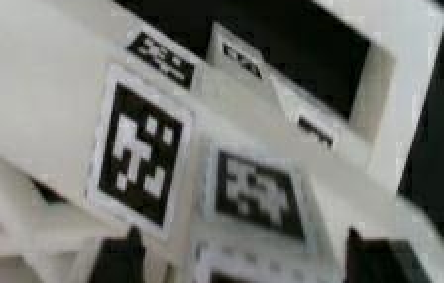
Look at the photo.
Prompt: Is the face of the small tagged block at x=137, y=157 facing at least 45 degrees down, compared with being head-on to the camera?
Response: no

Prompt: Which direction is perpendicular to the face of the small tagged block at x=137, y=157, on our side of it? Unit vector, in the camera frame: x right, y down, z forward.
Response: [0.00, 0.33, -0.95]

